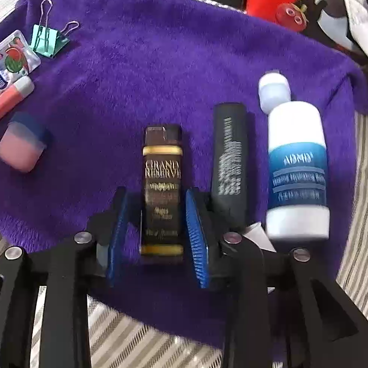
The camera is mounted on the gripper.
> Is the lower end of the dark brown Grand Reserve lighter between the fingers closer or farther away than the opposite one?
closer
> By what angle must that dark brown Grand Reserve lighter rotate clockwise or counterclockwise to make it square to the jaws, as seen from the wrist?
turn it counterclockwise by 1°
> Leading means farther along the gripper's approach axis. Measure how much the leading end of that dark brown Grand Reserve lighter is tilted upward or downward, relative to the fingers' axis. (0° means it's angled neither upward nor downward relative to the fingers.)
upward by 48°
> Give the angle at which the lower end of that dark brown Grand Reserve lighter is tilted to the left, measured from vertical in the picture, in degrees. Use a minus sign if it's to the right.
1
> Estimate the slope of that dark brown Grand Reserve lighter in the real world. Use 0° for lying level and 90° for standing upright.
1°
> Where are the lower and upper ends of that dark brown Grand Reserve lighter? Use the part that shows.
column 161, row 261 and column 163, row 124
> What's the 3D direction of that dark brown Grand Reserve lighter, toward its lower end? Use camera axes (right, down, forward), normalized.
(0.02, 0.96, -0.26)
